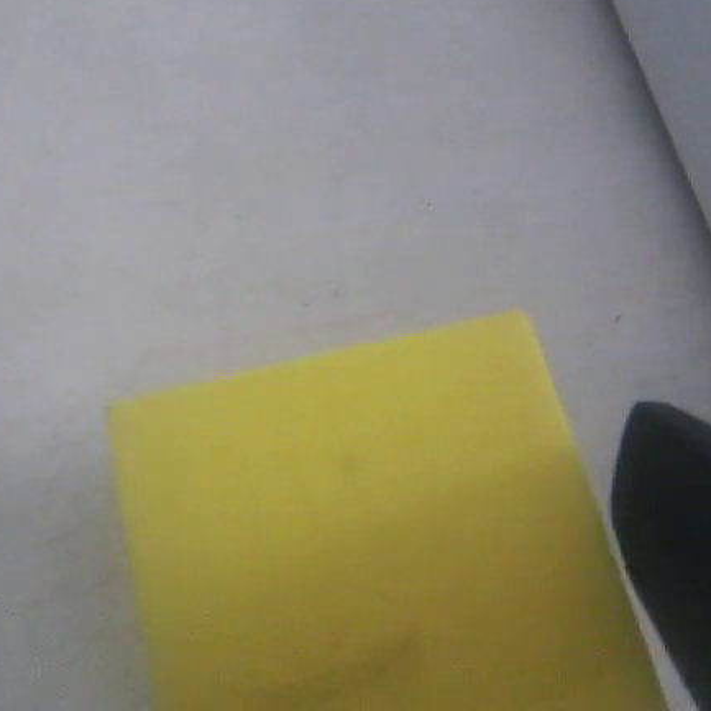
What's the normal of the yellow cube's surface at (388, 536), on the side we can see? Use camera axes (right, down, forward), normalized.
[0.22, -0.27, -0.94]
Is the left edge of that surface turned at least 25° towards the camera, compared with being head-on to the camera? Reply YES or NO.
NO
